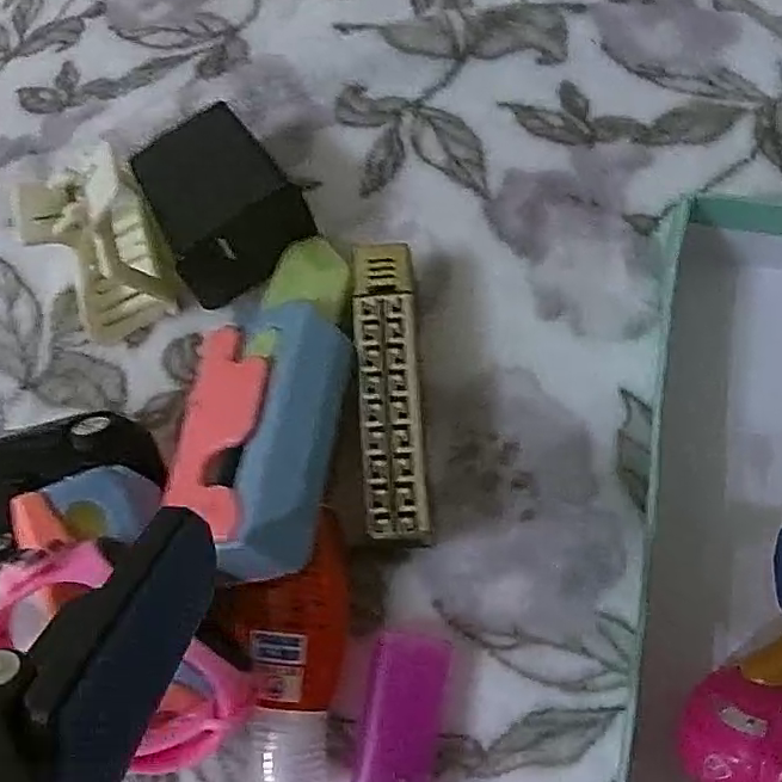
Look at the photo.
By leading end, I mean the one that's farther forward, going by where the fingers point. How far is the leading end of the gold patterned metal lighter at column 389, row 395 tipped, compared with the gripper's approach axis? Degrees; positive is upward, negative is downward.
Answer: 49
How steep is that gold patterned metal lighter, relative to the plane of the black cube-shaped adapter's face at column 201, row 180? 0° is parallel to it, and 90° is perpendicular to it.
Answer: 3 deg
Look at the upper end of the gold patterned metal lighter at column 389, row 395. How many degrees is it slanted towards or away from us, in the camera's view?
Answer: 21 deg away from us
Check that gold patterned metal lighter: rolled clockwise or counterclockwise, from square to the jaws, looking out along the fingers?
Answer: Counterclockwise
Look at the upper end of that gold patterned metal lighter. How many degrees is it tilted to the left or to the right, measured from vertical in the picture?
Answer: 5 deg to the left
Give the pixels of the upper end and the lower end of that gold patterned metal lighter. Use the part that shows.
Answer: column 378, row 243 and column 403, row 546
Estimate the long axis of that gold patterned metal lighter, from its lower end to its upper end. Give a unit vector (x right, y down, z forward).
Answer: [-0.07, -0.94, 0.35]
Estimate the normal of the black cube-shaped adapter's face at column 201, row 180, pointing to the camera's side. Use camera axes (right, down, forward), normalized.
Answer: [-0.18, -0.38, -0.91]
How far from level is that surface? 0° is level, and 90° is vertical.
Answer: 5 deg
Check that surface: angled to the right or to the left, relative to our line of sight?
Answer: To the left
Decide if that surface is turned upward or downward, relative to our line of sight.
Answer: Upward
